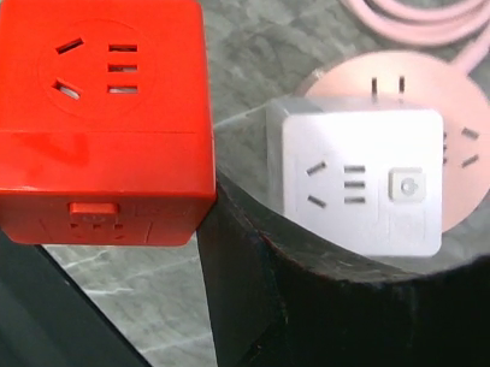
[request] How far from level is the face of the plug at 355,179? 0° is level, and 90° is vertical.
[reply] 1 degree
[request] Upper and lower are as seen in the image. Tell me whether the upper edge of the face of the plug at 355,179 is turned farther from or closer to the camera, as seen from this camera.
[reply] closer
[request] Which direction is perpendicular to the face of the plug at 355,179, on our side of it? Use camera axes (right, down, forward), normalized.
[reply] x=0.05, y=0.26, z=-0.96
